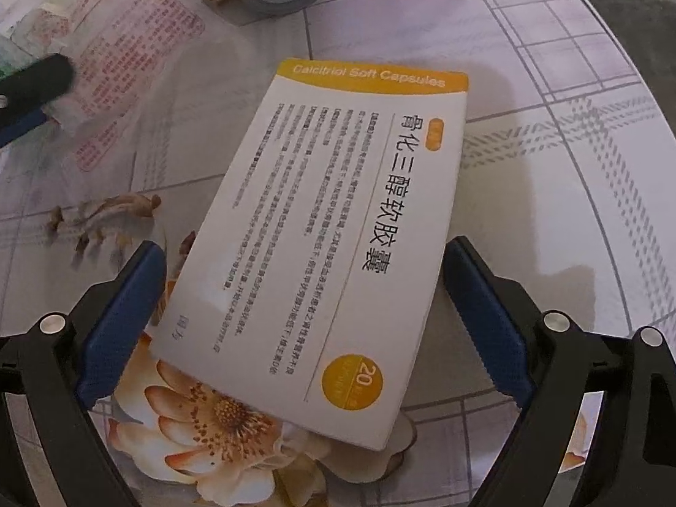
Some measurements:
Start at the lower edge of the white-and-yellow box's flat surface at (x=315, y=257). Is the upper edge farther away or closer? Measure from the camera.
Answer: farther away
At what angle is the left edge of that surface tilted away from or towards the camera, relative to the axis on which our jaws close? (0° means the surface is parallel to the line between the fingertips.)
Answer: away from the camera by 15°
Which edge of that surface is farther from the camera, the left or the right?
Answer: the left edge
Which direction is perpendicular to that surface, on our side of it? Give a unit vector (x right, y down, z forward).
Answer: (-0.18, -0.23, -0.96)
